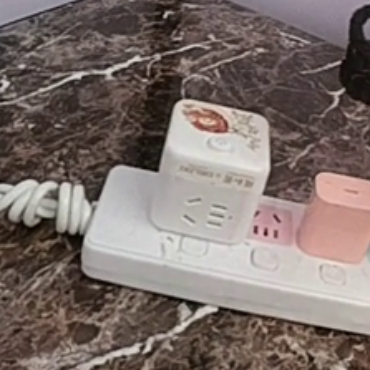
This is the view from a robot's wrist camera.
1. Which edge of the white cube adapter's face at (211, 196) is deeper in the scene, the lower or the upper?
the lower edge
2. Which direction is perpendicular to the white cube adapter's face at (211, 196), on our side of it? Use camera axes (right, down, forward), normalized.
x=-0.12, y=0.61, z=-0.78
